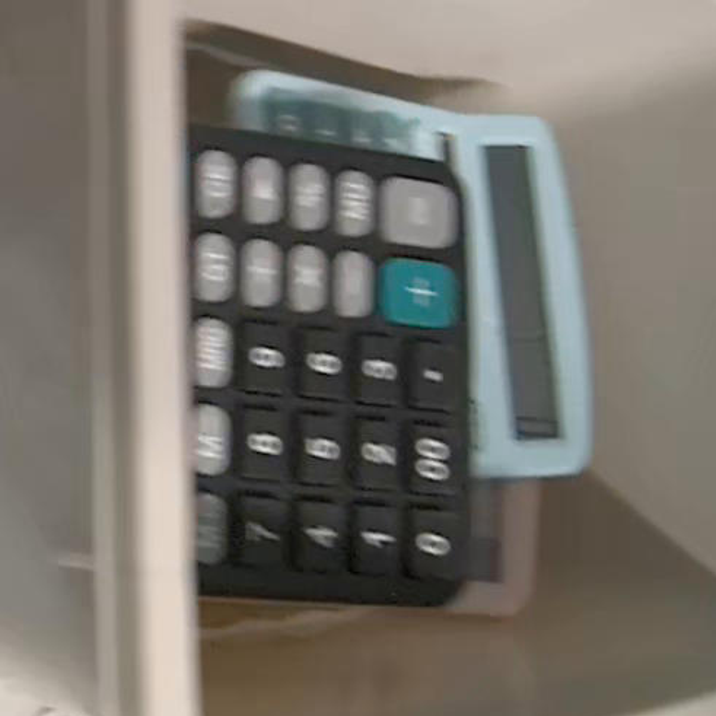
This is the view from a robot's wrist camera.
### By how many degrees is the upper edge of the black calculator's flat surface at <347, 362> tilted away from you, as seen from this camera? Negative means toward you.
5

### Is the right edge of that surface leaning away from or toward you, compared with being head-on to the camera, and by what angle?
39 degrees away

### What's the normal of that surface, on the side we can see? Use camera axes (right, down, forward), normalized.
[0.63, -0.07, -0.77]

